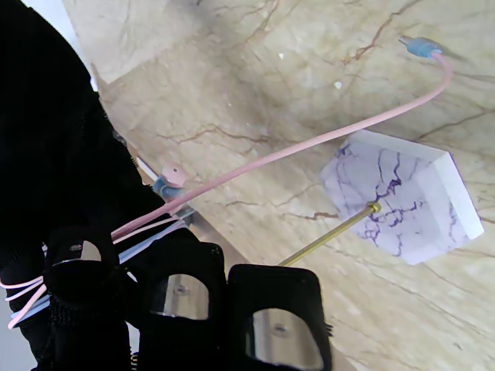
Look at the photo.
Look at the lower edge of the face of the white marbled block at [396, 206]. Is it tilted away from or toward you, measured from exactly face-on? away
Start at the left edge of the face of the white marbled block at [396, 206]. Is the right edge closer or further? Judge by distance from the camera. closer
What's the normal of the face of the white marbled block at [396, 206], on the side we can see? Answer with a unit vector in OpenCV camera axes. (-0.75, 0.49, -0.44)
